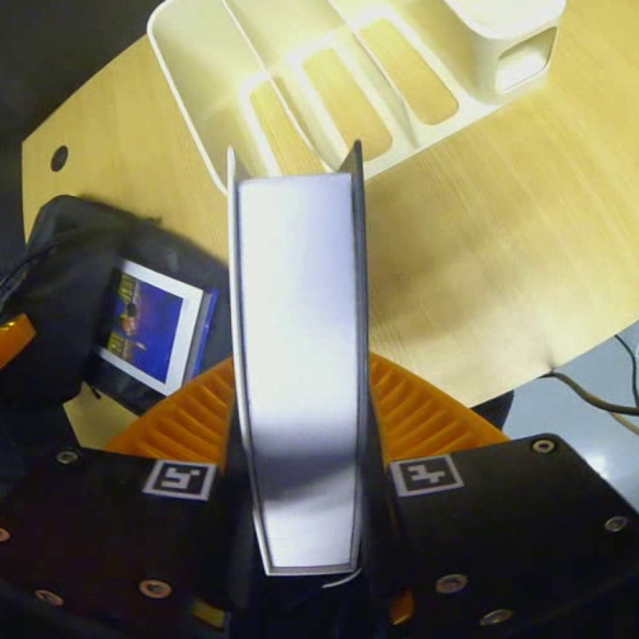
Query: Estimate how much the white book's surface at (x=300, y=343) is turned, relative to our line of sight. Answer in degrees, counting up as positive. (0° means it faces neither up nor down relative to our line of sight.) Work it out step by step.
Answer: Normal (right, down, forward): (-0.07, 0.16, -0.99)
Result: -13
